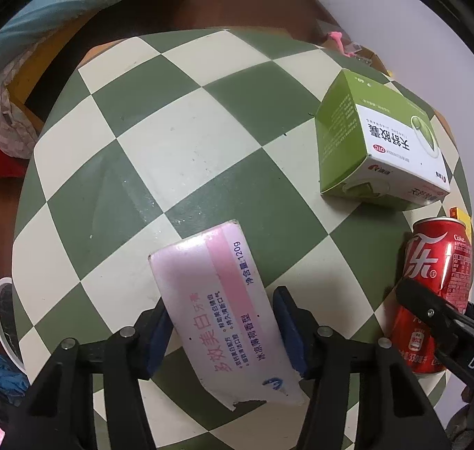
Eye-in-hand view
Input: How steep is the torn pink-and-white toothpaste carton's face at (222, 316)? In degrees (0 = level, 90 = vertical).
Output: 1 degree
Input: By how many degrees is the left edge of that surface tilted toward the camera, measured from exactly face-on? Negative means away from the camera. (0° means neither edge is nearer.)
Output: 0
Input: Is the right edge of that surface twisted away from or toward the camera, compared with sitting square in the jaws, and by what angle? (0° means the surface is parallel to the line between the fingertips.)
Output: 0 degrees
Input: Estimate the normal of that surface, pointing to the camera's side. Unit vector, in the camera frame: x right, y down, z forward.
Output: x=0.07, y=-0.15, z=-0.99
